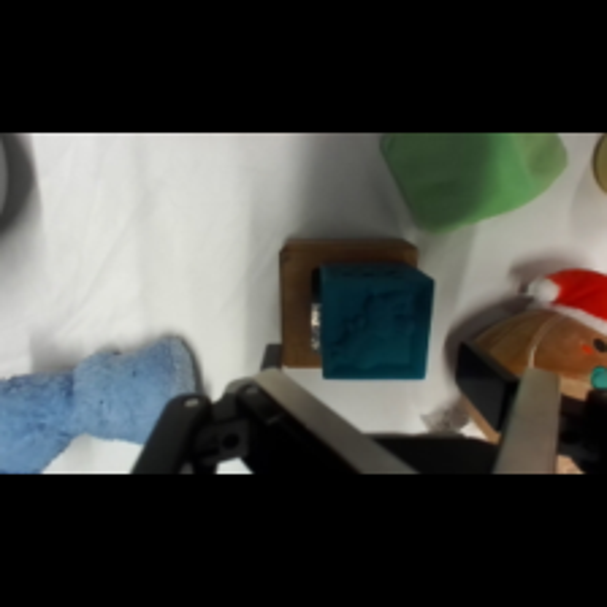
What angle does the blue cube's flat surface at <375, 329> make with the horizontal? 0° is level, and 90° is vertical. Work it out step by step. Normal (right, down, forward): (-0.08, 0.25, -0.97)
Up: (-0.04, 0.27, -0.96)
Result: 3 degrees
